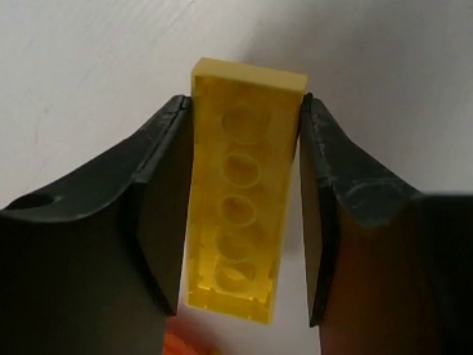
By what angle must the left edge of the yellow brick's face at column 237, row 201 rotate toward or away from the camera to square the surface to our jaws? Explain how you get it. Normal (right, down, forward): (-0.20, 0.55, -0.81)
Line between the fingertips: (1.00, 0.01, -0.07)
Result: turn it 8° toward the camera
